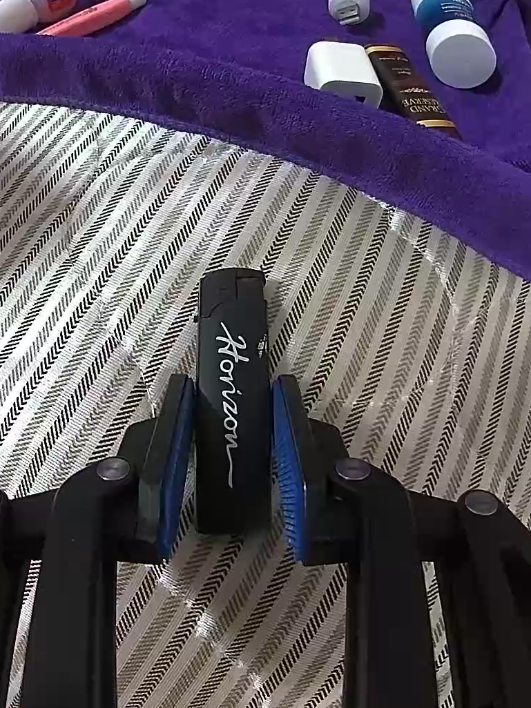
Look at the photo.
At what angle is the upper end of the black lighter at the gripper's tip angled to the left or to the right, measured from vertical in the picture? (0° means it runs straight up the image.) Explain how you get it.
Ends: upper column 233, row 267; lower column 230, row 535
Result: right by 1 deg
